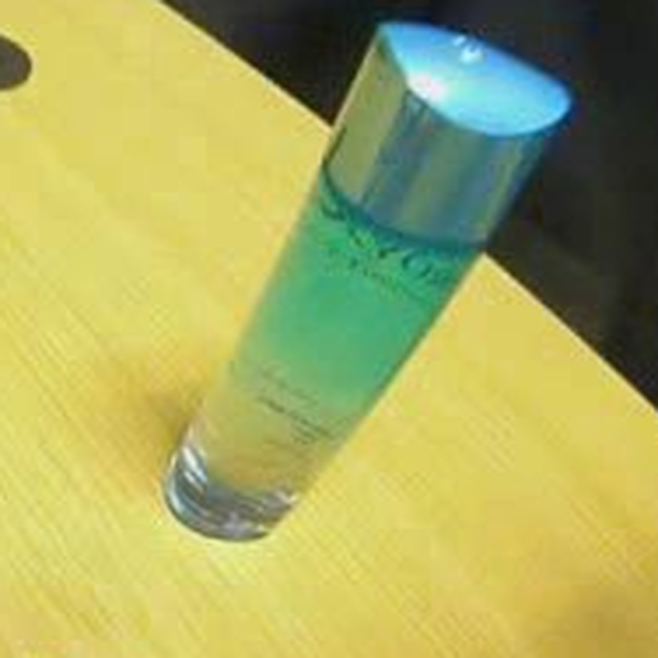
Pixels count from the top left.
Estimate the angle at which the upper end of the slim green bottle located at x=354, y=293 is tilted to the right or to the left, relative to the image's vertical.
to the right by 31 deg

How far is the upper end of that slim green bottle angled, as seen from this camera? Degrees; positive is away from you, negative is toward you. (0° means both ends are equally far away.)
-40

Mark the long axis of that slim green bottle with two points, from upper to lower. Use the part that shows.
x=486, y=44 and x=195, y=530

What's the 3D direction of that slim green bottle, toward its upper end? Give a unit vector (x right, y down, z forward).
x=0.38, y=-0.68, z=-0.63

